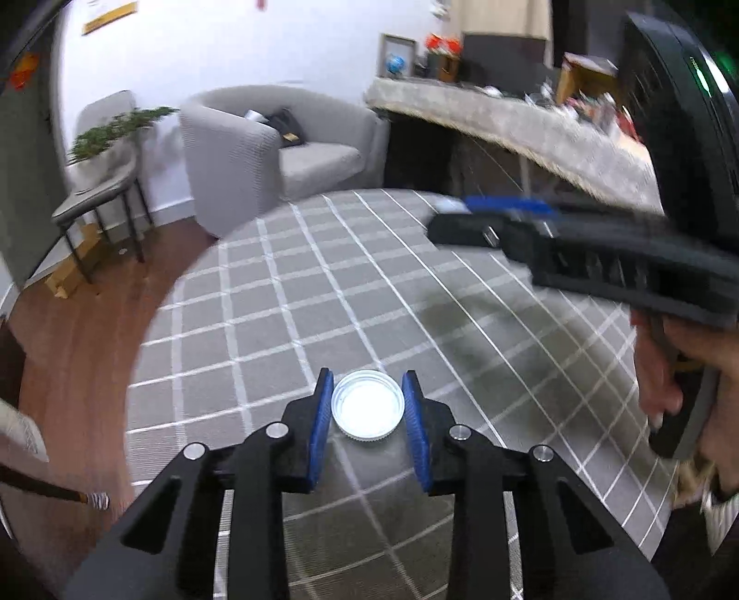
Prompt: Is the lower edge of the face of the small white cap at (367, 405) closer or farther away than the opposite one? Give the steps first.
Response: Normal (right, down, forward): (0.00, -0.66, -0.75)
Result: closer

